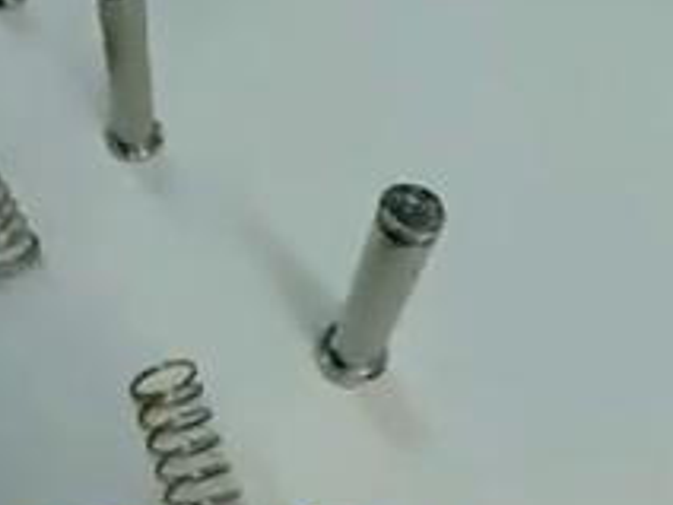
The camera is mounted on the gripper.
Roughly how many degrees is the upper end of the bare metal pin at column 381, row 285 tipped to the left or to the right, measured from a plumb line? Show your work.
Ends: upper column 419, row 186; lower column 339, row 384
Axis, lower to upper (right, down, forward): (0.18, -0.61, -0.77)
Up: (0.17, -0.57, -0.80)
Result: 0°.
